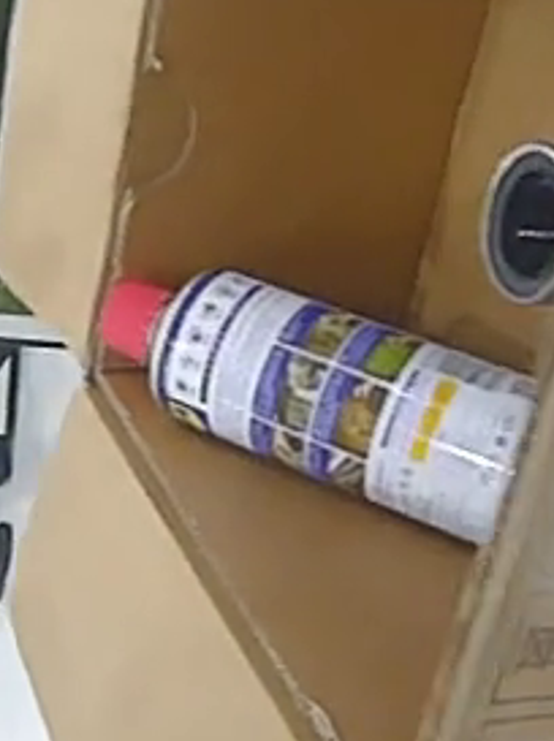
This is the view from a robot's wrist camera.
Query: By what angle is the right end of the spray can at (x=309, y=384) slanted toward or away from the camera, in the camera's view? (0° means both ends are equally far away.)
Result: Toward by 24 deg
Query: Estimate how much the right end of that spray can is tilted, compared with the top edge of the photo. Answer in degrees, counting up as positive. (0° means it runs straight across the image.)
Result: -23
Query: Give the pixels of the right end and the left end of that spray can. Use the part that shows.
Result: (x=515, y=470) and (x=106, y=300)
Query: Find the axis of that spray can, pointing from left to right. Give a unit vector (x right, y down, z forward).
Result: [0.84, 0.35, -0.42]
